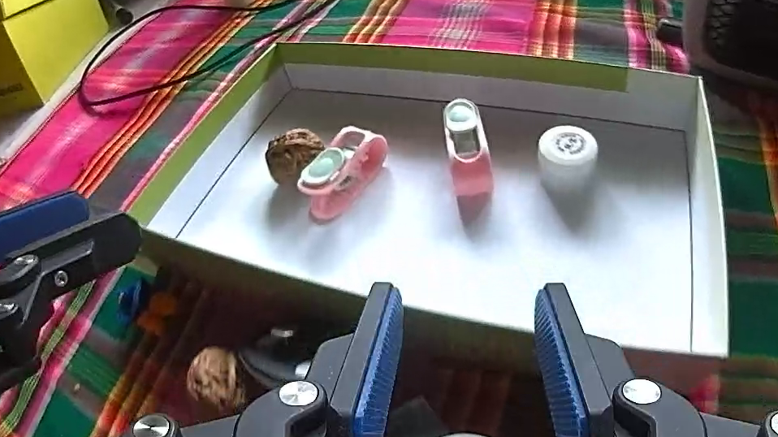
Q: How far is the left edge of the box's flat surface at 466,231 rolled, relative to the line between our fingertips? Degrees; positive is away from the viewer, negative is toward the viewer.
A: 5
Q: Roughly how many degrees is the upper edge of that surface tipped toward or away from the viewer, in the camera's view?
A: 38 degrees away from the viewer
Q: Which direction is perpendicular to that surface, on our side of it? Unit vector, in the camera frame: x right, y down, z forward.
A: x=-0.19, y=-0.63, z=-0.76
